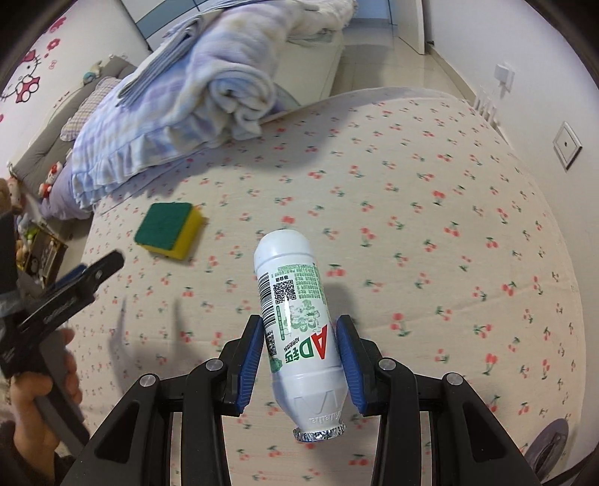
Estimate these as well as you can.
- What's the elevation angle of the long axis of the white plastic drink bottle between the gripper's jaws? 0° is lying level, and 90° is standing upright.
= 5 degrees
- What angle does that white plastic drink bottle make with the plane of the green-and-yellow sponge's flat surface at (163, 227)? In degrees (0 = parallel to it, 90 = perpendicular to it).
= 6 degrees
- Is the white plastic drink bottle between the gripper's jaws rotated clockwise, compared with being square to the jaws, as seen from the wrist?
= no
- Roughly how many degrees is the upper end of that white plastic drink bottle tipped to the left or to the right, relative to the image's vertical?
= left by 11 degrees
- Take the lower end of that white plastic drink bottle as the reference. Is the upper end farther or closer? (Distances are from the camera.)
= farther
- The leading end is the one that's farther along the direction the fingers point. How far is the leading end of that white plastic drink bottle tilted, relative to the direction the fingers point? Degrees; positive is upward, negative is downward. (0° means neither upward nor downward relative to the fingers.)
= 45
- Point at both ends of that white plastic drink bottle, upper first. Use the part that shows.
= (281, 229) and (320, 440)
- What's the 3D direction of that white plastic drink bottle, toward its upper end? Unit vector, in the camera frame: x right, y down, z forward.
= (-0.17, -0.80, 0.57)
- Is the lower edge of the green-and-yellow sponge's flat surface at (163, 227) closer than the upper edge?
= yes
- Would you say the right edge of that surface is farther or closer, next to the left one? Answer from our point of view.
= closer
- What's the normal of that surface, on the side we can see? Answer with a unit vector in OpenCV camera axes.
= (-0.23, -0.44, -0.87)
